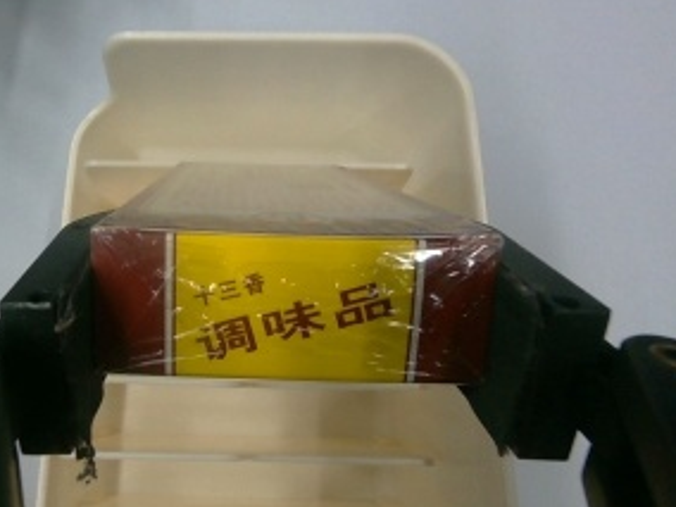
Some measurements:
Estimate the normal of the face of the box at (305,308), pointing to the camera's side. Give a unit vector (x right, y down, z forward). x=0.22, y=0.19, z=-0.96
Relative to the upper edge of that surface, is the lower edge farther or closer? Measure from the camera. farther
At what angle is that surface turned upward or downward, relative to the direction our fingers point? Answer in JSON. {"direction": "up", "degrees": 10}
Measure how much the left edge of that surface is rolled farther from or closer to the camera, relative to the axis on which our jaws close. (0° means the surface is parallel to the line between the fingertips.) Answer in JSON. {"direction": "none", "degrees": 0}
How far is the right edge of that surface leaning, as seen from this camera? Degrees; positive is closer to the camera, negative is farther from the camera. -9
